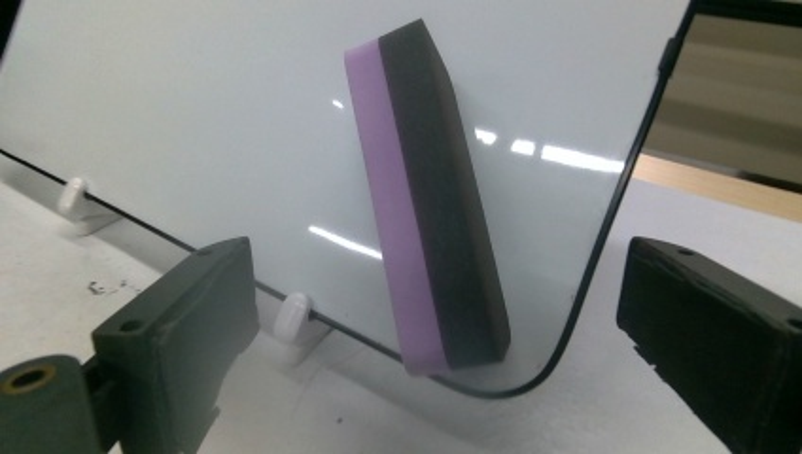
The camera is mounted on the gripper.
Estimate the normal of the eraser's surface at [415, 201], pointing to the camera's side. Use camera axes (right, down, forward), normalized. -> x=-0.27, y=-0.12, z=-0.96
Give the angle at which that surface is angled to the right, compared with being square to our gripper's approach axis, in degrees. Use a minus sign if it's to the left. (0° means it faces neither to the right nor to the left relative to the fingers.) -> -17
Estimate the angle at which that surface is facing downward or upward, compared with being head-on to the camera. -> 11° upward
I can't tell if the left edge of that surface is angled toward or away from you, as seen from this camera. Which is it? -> Away from me
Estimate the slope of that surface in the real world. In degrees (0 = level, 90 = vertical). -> 48°
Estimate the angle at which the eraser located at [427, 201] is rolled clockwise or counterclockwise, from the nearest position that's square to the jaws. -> 15° counterclockwise
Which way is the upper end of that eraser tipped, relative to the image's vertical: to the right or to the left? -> To the left
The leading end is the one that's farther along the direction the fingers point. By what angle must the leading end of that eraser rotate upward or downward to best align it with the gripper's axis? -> Turn it 63° downward
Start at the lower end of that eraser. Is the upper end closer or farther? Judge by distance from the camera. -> Farther
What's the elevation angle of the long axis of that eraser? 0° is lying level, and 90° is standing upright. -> 39°
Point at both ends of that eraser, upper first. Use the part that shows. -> [384, 29] and [468, 368]
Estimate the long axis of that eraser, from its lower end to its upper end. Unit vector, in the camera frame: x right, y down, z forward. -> x=-0.22, y=-0.96, z=0.16
